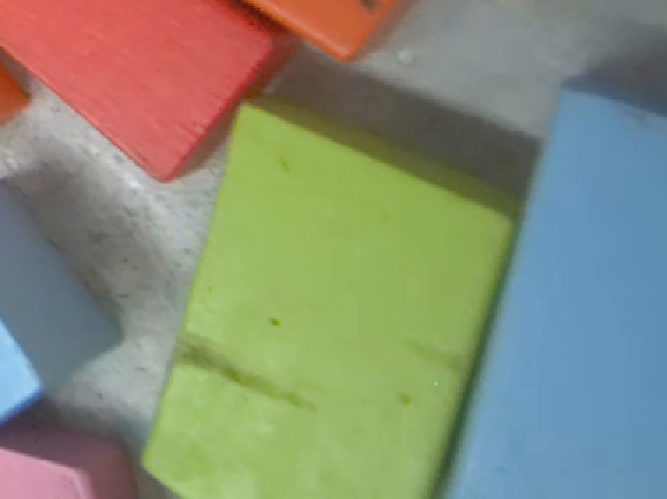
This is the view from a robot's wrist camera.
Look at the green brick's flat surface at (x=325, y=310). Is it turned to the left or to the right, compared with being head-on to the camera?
left
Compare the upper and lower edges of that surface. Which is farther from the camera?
lower
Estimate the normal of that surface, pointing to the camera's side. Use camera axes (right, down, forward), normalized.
[-0.27, 0.22, -0.94]
